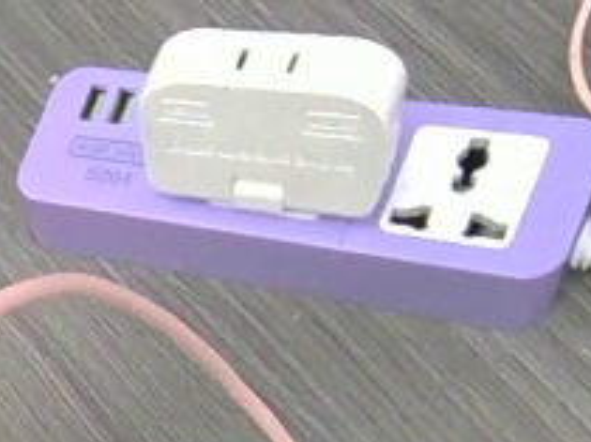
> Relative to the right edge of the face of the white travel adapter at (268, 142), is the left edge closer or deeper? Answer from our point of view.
deeper
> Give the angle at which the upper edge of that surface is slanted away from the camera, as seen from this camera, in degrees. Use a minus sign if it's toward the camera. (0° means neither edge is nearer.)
-54
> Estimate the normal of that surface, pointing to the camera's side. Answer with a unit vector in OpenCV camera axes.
x=-0.24, y=0.81, z=-0.54
